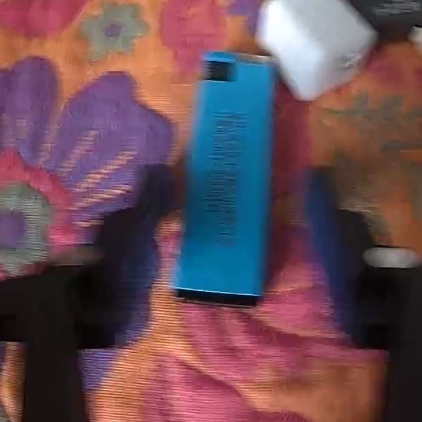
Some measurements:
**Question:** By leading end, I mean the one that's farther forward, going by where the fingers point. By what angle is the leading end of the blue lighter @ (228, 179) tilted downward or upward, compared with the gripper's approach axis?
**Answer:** 40 degrees up.

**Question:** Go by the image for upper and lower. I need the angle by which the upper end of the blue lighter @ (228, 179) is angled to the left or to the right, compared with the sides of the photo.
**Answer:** 4 degrees right.

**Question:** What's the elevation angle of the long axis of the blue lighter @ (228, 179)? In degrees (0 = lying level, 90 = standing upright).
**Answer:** 1 degree.

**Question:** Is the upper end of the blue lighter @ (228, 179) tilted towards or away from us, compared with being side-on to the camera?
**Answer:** Away.

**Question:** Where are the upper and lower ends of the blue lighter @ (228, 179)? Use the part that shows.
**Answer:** (236, 53) and (220, 304)

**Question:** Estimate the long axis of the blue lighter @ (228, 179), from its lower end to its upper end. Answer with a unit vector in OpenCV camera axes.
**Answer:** [0.08, -0.96, 0.26]

